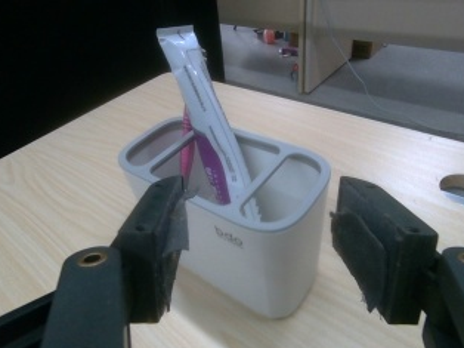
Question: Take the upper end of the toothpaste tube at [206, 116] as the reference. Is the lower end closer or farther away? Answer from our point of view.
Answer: farther away

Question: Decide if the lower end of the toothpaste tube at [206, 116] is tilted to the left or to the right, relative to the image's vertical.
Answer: to the right

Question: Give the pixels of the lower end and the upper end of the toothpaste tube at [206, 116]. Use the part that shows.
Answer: [235, 200] and [173, 23]

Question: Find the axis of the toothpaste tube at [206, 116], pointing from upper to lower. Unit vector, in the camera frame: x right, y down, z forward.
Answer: (0.30, 0.88, 0.37)

